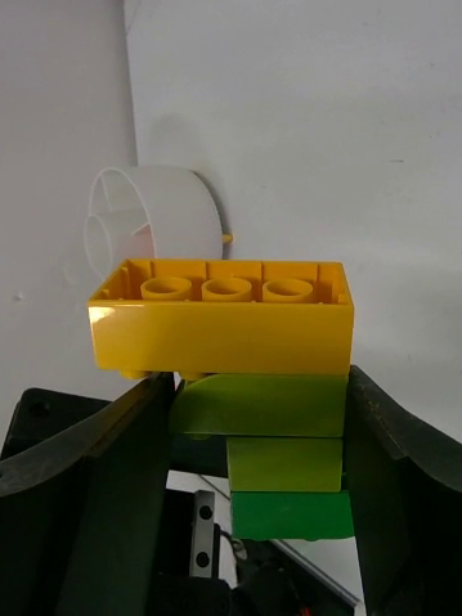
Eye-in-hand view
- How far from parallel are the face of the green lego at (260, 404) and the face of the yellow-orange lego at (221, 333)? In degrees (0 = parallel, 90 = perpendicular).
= 1 deg
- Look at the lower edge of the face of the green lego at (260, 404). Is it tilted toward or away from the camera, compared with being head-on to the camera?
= away
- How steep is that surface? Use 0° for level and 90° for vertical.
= 48 deg
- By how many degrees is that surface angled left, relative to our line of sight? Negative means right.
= 2
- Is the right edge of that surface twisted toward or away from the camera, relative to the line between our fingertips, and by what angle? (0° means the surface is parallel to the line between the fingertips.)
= 0 deg
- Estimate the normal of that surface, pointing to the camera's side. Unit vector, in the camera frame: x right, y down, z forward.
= [-0.09, 0.43, -0.90]
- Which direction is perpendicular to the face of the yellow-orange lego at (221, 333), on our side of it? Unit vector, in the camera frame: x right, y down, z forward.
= [-0.10, 0.43, -0.90]
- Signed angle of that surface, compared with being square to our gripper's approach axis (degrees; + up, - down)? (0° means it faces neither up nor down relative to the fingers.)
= 24
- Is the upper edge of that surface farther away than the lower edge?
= nope
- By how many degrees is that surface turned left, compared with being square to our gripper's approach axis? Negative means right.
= 1
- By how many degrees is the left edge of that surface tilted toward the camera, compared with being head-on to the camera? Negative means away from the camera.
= -7
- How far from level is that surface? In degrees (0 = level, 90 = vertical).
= 48 deg
